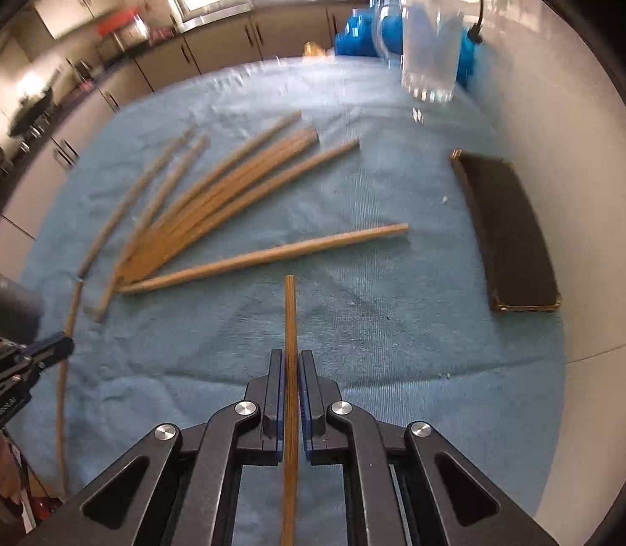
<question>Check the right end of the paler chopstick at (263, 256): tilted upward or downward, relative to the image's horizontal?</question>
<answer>up</answer>
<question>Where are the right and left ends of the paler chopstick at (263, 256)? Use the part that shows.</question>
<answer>(408, 228) and (120, 294)</answer>
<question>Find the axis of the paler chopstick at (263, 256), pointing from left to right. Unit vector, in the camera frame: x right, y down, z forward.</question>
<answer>(0.98, -0.20, 0.01)</answer>
